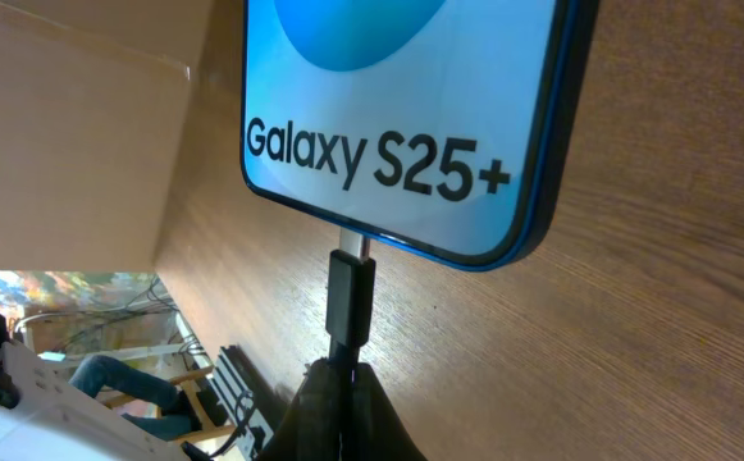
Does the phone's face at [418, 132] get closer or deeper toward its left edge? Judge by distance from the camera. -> deeper
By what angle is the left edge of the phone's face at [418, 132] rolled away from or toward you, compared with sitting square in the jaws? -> away by 45°
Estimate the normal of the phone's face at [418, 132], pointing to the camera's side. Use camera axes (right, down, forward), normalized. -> [-0.67, 0.10, -0.73]
